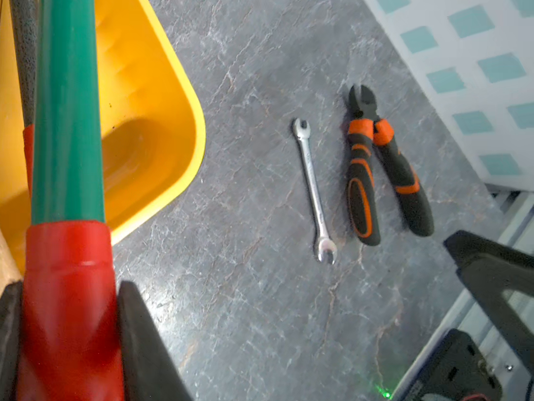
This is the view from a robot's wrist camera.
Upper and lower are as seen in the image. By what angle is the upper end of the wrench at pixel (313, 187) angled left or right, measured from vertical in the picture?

12 deg left

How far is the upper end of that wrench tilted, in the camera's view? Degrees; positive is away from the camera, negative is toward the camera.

-4

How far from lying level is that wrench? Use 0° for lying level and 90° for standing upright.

0 deg

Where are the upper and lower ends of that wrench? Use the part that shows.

(298, 118) and (329, 263)

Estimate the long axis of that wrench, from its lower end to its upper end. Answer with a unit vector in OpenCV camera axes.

x=-0.12, y=-0.99, z=-0.09

